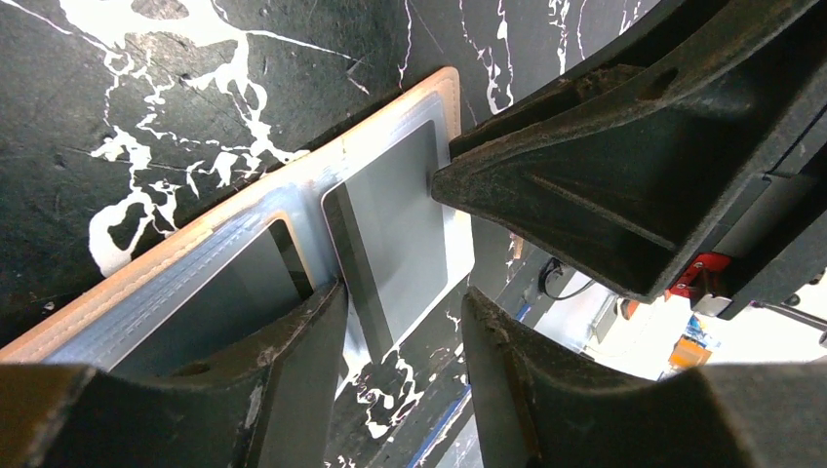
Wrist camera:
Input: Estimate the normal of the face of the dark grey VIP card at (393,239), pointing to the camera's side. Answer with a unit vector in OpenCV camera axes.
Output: x=0.75, y=0.36, z=-0.55
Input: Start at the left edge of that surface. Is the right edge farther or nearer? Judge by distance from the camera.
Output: farther
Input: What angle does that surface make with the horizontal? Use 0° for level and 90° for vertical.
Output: 3 deg
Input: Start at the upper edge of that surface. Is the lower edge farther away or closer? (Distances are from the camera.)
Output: farther away
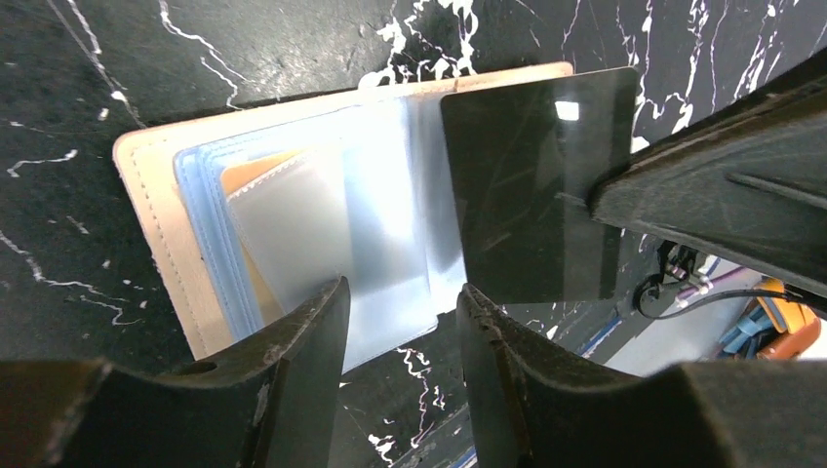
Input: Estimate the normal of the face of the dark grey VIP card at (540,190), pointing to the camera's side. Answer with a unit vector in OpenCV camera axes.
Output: x=-0.13, y=0.56, z=-0.82
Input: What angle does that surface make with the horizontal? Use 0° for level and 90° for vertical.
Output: 42 deg
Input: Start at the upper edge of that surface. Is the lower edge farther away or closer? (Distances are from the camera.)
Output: farther away
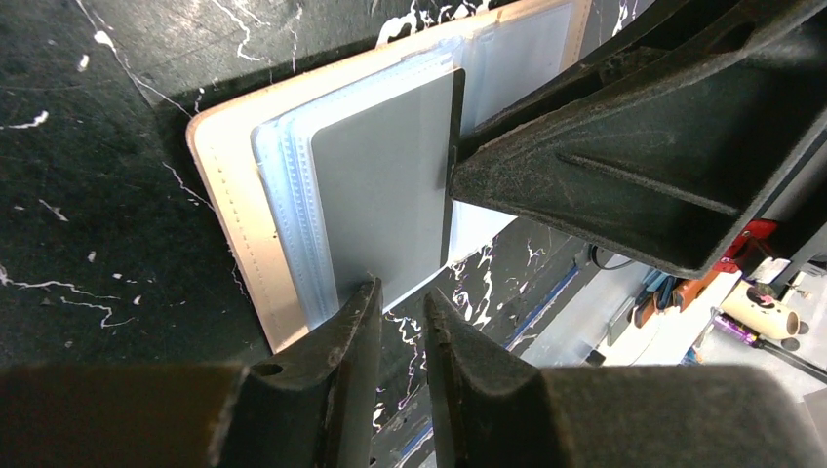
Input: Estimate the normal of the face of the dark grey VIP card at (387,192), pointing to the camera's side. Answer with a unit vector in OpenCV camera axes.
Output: x=0.67, y=0.48, z=-0.56
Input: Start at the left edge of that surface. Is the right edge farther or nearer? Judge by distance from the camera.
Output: farther
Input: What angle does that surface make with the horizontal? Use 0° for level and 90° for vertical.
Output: 1 deg
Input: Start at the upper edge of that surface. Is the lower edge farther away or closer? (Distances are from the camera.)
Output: farther away
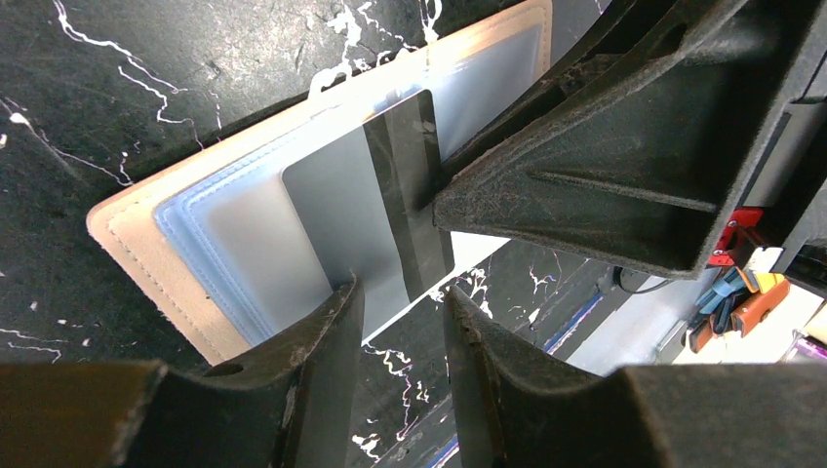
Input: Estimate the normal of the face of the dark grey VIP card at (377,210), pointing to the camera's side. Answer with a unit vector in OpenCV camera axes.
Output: x=0.61, y=0.44, z=-0.66
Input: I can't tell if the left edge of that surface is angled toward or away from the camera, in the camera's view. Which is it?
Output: toward
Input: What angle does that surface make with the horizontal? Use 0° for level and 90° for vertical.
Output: 2 deg
